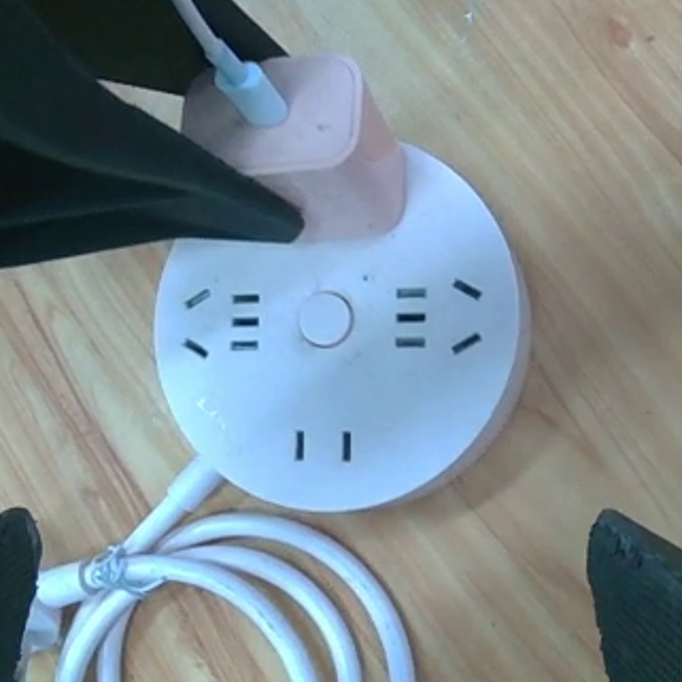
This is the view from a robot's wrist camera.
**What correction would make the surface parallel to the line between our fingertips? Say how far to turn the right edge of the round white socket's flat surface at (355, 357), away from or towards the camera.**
turn it 16° away from the camera

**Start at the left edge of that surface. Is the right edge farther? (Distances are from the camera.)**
no

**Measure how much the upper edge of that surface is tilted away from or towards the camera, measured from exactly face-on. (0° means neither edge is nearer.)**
6° away from the camera

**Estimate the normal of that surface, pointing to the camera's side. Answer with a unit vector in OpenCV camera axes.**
x=-0.28, y=-0.11, z=-0.95

